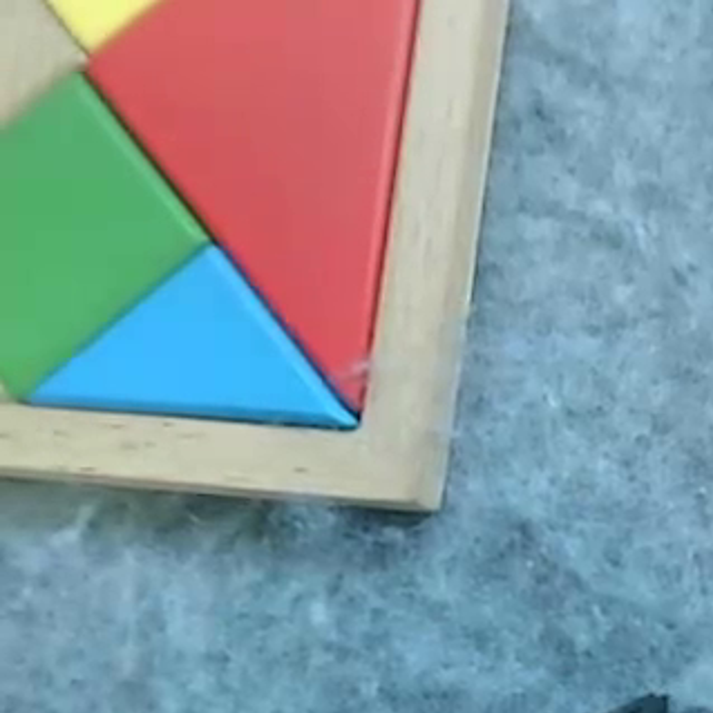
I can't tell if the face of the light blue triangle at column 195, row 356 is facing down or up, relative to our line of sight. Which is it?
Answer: Up
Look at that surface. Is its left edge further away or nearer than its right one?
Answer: Further away
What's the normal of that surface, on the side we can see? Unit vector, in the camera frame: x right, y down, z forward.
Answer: (-0.41, -0.27, -0.87)
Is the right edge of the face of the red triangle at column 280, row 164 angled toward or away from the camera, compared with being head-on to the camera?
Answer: Toward
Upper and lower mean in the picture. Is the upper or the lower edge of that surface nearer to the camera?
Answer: Lower
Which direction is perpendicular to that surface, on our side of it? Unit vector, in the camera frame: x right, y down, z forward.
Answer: (-0.38, -0.30, -0.87)
